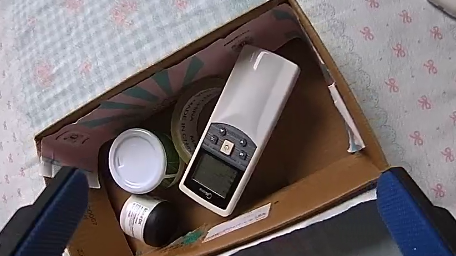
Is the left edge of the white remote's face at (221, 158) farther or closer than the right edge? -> Farther.
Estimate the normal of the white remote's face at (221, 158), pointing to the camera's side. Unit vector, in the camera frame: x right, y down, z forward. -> [-0.38, 0.01, -0.92]
